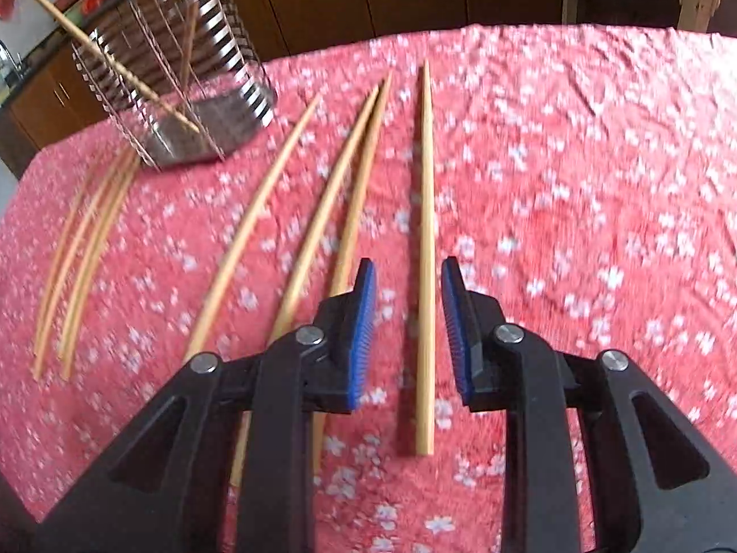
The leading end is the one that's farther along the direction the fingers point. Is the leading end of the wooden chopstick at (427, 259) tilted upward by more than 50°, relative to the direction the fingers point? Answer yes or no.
No

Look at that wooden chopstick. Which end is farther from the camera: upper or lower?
Upper

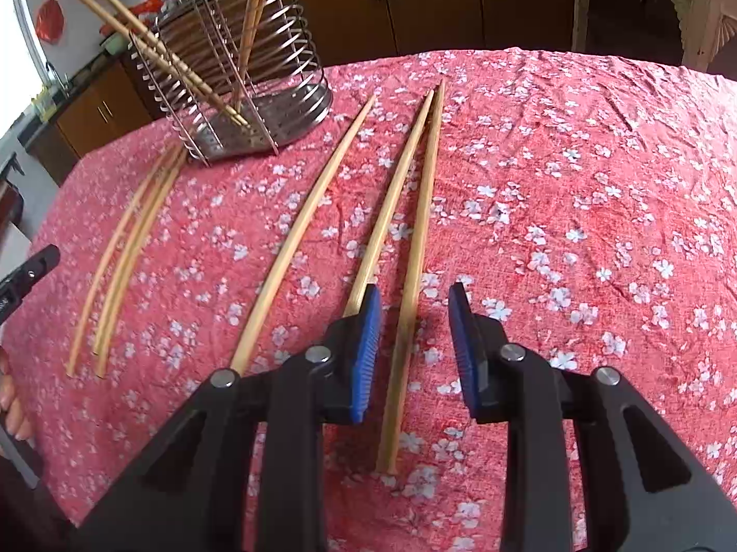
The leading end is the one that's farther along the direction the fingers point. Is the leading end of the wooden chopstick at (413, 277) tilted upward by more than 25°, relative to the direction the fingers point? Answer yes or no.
Yes

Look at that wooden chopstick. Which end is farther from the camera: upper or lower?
Upper

